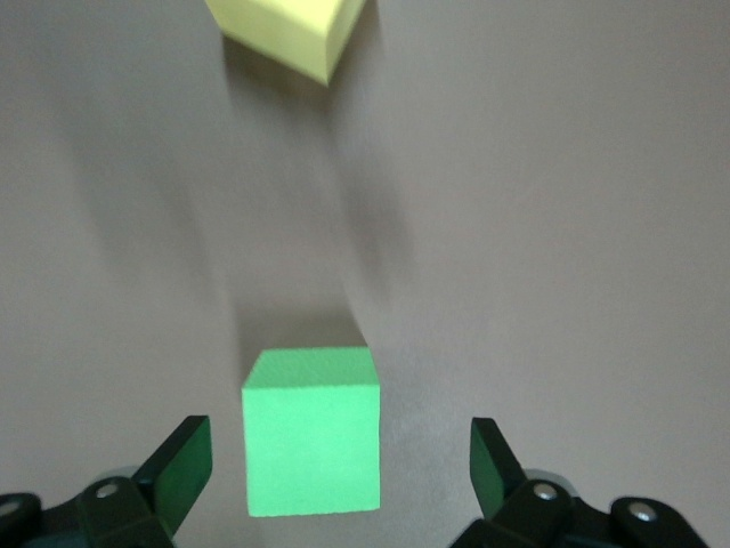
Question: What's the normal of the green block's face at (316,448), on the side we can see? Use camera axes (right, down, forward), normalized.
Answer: x=0.07, y=0.08, z=-0.99

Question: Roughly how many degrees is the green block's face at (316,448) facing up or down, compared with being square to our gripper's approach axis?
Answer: 0°

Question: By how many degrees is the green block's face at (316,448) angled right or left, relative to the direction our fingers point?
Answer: Right by 5°

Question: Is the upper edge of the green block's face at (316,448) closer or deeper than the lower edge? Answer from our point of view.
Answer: Closer

